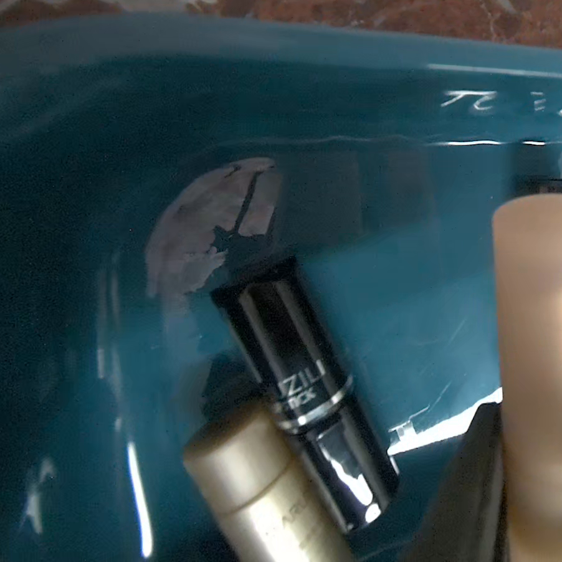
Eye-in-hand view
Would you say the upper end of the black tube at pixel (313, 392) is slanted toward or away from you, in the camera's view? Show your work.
Ends: upper (254, 273); lower (376, 518)
Axis, lower to upper (right, down, forward): x=-0.42, y=-0.88, z=-0.23
Result: Toward me.
